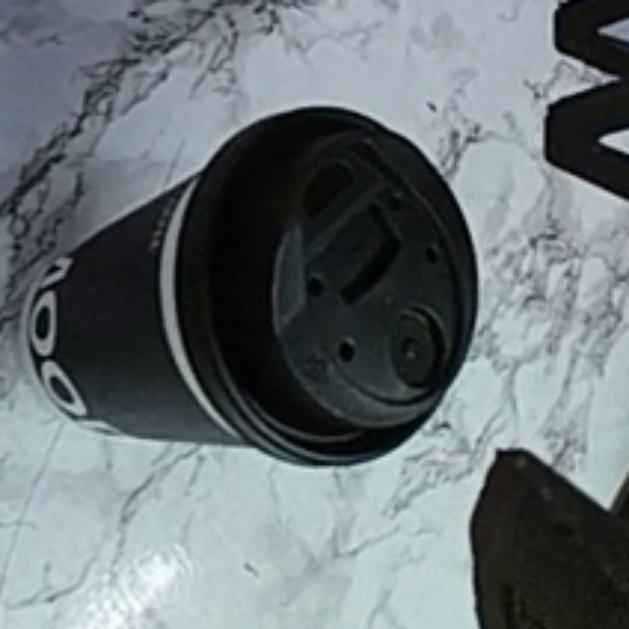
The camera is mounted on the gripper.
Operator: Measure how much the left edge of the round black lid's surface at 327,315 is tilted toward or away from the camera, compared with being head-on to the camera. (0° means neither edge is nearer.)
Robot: 43 deg toward
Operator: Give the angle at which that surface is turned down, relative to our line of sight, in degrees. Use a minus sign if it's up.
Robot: -6
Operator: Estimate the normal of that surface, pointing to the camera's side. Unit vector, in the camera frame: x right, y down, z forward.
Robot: (0.67, -0.07, -0.73)
